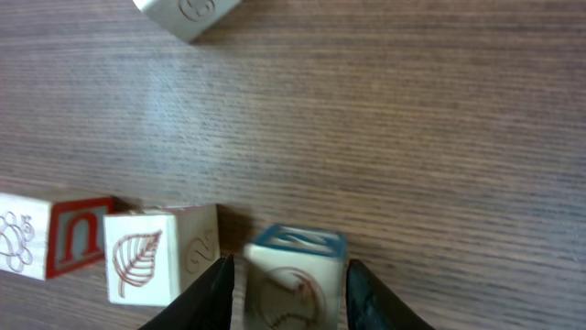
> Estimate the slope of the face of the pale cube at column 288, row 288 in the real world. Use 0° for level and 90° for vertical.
8°
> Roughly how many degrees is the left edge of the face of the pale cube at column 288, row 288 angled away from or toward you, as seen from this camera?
away from me by 5°
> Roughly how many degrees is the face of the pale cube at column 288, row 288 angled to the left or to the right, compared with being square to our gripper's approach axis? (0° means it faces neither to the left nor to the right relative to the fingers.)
to the left by 5°
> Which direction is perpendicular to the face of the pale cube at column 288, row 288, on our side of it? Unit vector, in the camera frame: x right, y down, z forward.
(-0.07, -0.06, -1.00)
